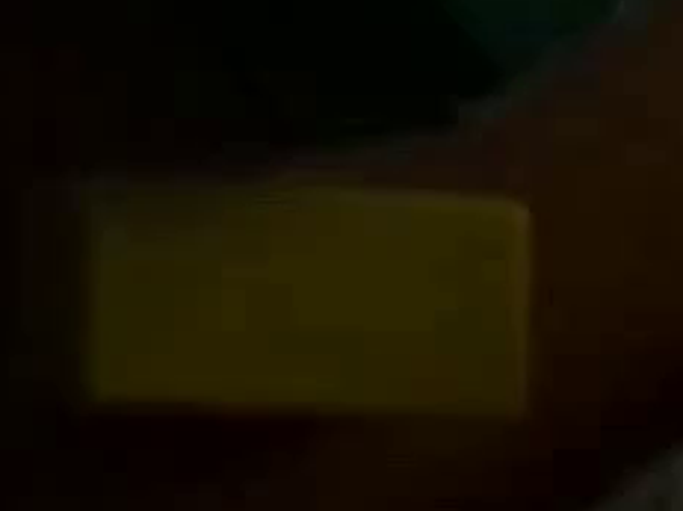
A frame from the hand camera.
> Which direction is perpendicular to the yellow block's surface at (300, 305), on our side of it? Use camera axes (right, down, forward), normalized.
x=0.30, y=-0.03, z=-0.96
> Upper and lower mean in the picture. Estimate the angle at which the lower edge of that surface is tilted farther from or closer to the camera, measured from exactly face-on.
0°.
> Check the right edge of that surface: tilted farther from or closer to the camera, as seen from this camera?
Farther from the camera.
